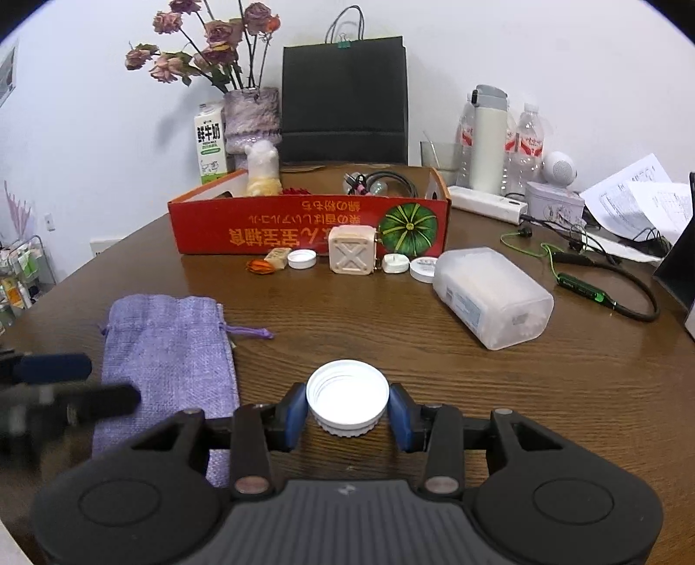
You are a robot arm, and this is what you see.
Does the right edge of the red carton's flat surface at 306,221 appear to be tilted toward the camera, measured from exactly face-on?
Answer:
Yep.
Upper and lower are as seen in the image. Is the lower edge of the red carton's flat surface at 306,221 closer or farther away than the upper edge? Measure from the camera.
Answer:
Farther away.
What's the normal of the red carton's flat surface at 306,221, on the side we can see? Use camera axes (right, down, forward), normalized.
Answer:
[-0.17, 0.53, -0.83]
